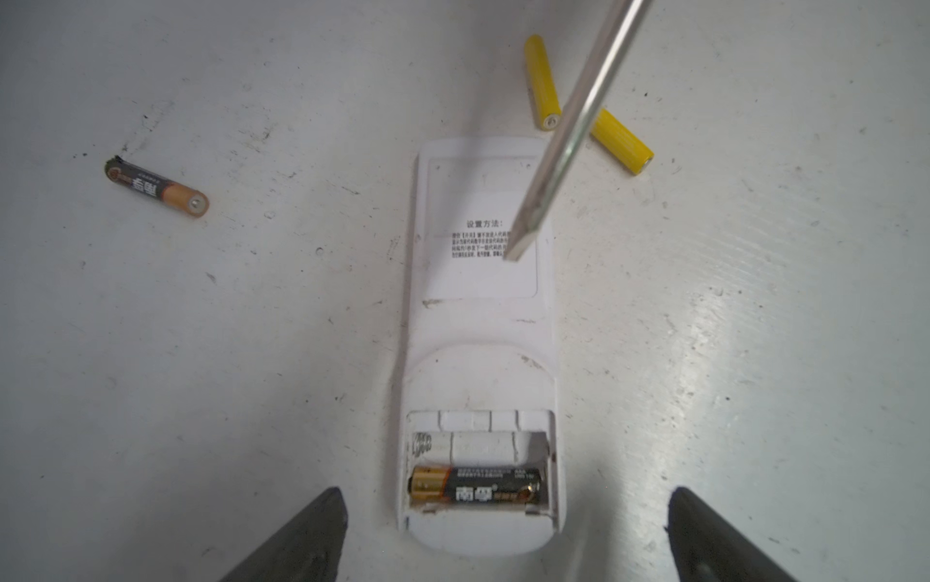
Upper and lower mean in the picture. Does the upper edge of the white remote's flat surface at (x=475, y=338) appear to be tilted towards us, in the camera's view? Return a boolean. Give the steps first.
Normal (right, down, forward): [-0.13, -0.33, -0.93]
Result: False
